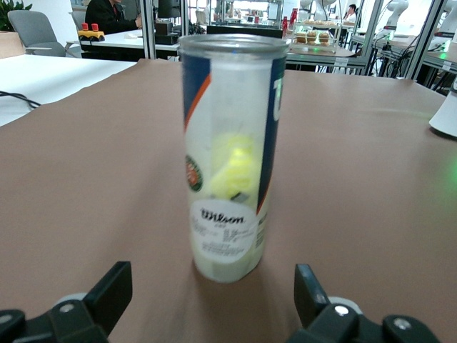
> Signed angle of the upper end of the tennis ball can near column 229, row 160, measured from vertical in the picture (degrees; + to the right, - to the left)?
2
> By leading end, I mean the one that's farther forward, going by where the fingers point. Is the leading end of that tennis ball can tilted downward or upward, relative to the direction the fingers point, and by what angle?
62 deg down
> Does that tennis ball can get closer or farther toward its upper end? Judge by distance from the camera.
Closer
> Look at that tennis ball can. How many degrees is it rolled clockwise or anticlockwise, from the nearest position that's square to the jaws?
3 deg clockwise
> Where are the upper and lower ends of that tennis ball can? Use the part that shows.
column 233, row 34 and column 225, row 282
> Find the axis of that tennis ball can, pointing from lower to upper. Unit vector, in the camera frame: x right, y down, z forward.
x=0.03, y=-0.84, z=-0.54
